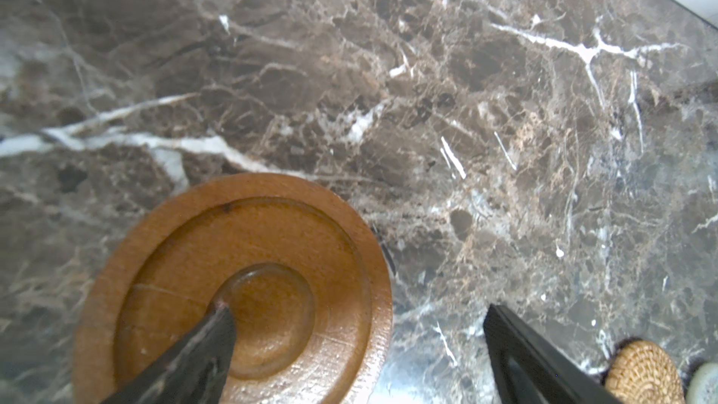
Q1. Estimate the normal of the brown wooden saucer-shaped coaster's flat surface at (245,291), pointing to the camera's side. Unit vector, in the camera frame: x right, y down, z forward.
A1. x=0.31, y=0.06, z=-0.95

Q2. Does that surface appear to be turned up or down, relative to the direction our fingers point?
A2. up

